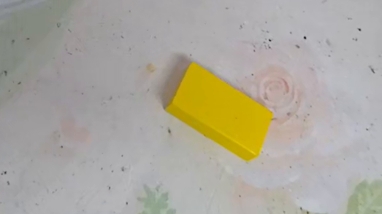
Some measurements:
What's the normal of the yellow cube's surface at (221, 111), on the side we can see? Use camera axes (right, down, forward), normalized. x=0.31, y=-0.25, z=-0.92
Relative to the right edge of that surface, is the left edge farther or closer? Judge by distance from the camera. closer
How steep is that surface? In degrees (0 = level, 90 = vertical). 2°
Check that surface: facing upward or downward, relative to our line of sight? up
